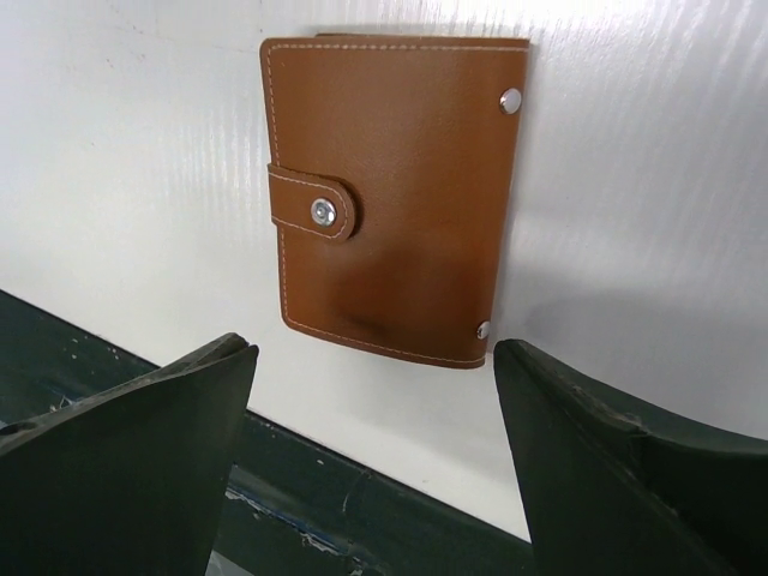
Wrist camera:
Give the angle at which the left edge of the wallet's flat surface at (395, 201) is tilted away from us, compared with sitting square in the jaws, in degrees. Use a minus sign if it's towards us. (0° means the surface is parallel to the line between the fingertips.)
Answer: 23
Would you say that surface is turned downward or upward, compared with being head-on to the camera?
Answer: downward
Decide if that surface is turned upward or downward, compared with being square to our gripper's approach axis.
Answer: upward
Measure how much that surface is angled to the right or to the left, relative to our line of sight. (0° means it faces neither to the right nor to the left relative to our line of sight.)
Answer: 23° to the left
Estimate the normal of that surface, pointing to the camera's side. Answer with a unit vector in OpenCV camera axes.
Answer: [-0.40, 0.37, -0.84]
